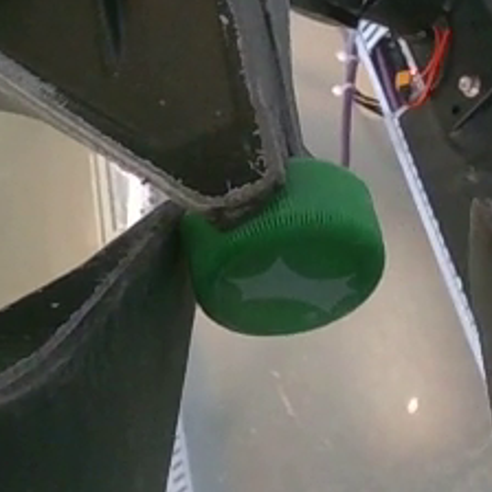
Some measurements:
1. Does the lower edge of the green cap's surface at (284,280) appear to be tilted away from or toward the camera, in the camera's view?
away
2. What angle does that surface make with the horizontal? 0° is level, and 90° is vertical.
77°
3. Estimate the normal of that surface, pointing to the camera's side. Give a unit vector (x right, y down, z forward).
[0.05, 0.71, -0.71]
